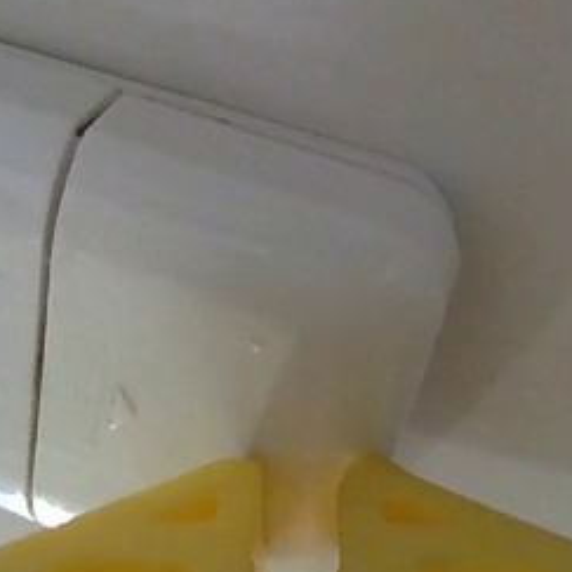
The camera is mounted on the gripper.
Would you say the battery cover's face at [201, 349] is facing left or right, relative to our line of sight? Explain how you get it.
Normal (right, down, forward): (-0.20, 0.53, -0.82)
Result: Left.

